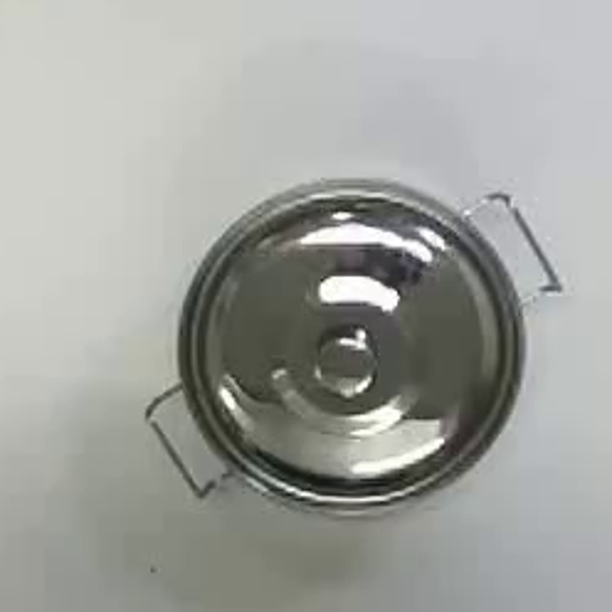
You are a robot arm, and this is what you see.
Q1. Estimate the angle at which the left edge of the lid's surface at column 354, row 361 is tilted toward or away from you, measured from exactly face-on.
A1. 1 degree toward me

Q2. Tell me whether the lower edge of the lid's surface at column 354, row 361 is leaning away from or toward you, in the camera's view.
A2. away from me

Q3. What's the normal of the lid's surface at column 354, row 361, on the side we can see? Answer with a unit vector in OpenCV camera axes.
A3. (0.00, 0.20, -0.98)

